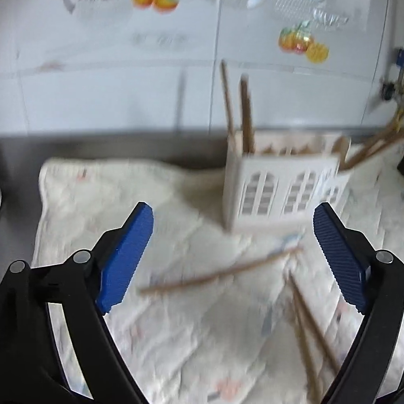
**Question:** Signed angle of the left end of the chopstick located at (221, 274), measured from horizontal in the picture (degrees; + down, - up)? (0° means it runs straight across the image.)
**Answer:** 16

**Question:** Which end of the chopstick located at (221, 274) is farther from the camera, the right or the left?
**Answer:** right

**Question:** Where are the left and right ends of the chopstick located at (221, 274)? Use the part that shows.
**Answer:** (138, 292) and (301, 246)

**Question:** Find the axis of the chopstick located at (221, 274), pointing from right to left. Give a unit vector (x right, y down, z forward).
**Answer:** [-0.95, 0.18, -0.24]

